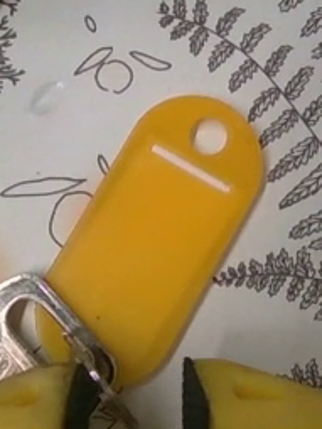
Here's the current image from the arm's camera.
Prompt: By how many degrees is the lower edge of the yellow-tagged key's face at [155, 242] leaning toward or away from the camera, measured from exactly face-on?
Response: Toward by 1°.

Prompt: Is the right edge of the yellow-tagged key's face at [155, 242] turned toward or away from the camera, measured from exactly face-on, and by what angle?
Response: Away by 4°.

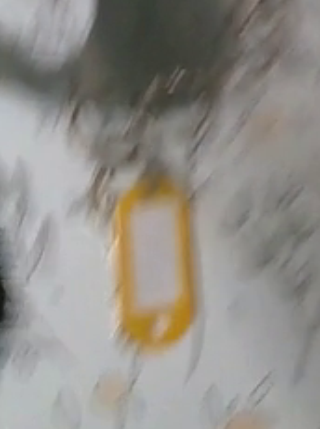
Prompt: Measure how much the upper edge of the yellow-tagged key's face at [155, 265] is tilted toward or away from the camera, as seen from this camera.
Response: Toward by 8°.

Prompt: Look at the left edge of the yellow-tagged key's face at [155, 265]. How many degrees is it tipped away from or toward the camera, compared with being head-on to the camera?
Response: Toward by 3°.

